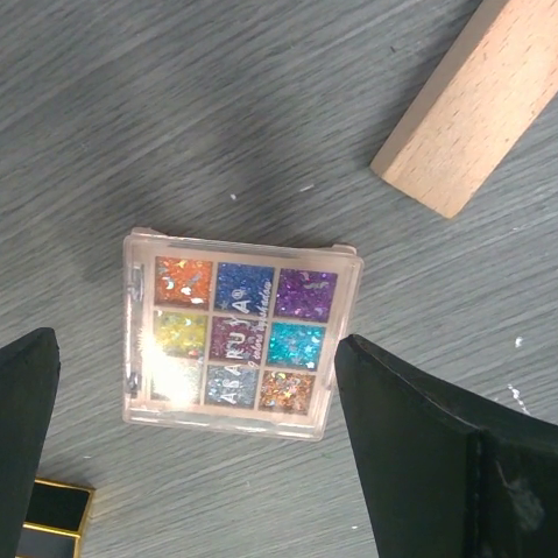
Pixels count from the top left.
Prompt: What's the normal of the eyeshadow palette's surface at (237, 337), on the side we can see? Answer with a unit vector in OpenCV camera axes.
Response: x=0.05, y=0.43, z=-0.90

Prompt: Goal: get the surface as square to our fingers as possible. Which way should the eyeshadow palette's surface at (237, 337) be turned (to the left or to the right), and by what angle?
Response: turn it right by 5 degrees

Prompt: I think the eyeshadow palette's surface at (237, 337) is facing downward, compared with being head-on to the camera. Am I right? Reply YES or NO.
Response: YES

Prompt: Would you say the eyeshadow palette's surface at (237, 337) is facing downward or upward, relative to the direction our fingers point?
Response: up

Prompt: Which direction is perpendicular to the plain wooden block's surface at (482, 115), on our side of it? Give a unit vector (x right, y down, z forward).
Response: x=0.05, y=0.42, z=-0.91

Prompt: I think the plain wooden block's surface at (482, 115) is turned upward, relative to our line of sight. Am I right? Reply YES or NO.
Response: NO

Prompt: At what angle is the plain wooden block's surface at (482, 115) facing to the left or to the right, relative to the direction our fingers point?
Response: left by 5 degrees

